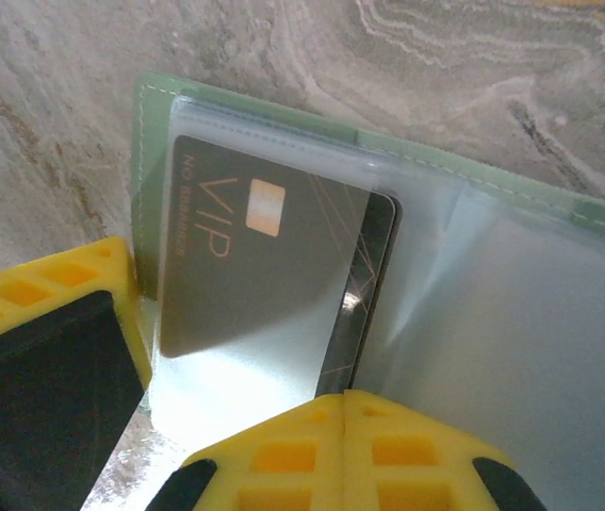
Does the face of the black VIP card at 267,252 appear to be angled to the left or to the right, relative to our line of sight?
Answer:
Left
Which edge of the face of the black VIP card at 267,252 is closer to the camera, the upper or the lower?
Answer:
Upper
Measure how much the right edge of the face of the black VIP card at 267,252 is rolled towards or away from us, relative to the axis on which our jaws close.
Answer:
Towards by 22°
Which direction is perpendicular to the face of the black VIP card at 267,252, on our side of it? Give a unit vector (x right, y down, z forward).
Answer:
(-0.46, 0.19, -0.87)
